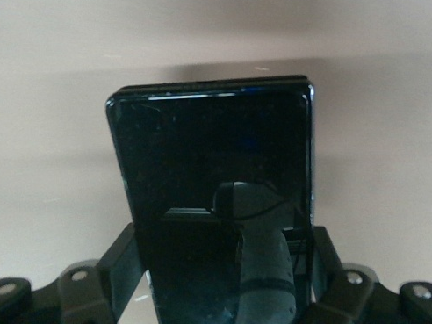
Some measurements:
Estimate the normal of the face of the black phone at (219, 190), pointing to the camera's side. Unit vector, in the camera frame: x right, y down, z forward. (-0.14, 0.47, -0.87)
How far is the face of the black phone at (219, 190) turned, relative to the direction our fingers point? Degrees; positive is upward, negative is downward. -14
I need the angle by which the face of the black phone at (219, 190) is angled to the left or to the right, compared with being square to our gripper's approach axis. Left by 4 degrees
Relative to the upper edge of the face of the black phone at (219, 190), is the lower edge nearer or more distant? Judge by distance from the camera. More distant
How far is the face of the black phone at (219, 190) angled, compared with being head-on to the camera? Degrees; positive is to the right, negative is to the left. -9
